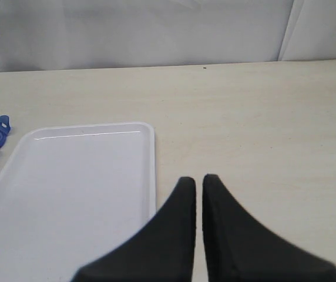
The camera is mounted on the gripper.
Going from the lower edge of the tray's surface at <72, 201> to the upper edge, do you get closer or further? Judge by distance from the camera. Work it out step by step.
Normal (right, down, forward): x=-0.04, y=-0.79, z=-0.62
Result: further
